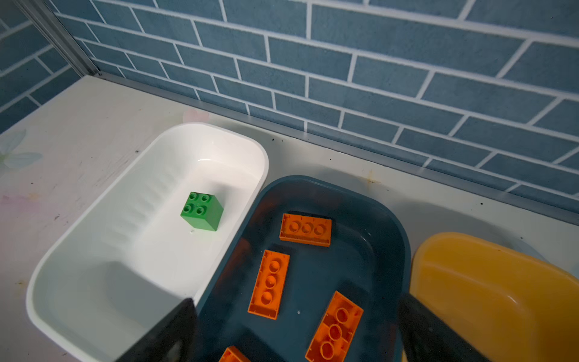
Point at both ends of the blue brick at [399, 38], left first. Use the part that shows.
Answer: [311, 20] and [508, 62]
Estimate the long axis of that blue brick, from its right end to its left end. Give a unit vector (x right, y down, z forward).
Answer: [-0.92, -0.32, 0.22]
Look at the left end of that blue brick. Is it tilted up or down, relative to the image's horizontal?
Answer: up
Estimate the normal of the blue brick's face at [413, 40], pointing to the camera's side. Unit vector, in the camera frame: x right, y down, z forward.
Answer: [-0.39, 0.78, -0.48]
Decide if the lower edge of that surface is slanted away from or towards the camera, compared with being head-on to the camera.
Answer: away
